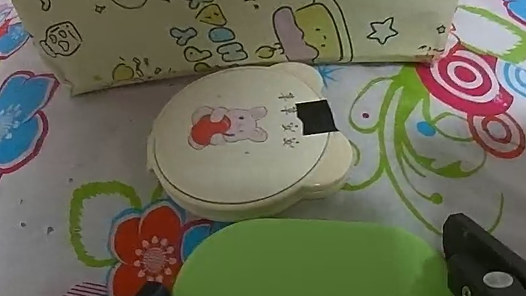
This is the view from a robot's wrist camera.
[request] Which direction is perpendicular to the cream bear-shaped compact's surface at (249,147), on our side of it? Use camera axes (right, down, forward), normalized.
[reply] x=-0.10, y=-0.61, z=-0.79
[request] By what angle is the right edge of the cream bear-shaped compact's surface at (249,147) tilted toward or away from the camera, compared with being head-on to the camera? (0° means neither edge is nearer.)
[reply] Toward the camera by 9°
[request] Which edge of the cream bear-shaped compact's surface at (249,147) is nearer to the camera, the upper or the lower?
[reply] The lower edge
